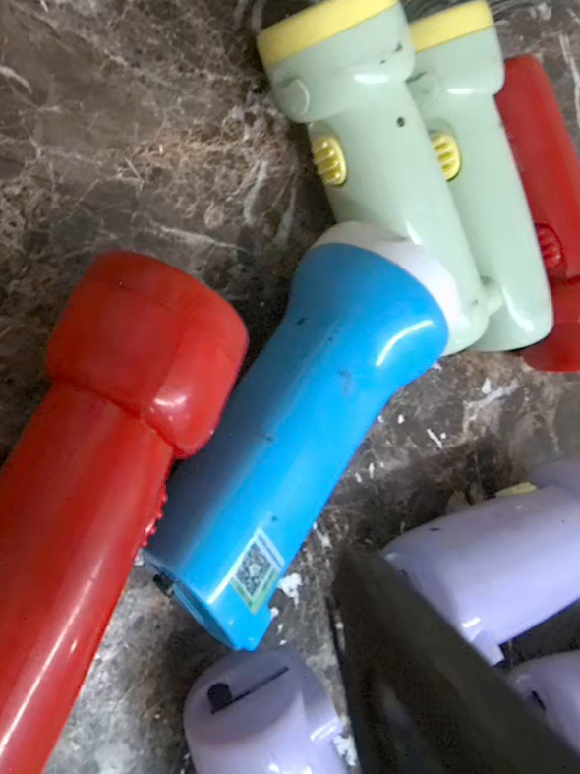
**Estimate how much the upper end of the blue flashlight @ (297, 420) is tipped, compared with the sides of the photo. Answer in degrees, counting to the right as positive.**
30

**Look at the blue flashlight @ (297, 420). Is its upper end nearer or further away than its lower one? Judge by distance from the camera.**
further away

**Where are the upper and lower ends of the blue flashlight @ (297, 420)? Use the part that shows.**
(404, 237) and (186, 610)

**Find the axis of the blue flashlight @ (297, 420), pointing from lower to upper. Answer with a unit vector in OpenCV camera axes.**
(0.51, -0.78, 0.36)

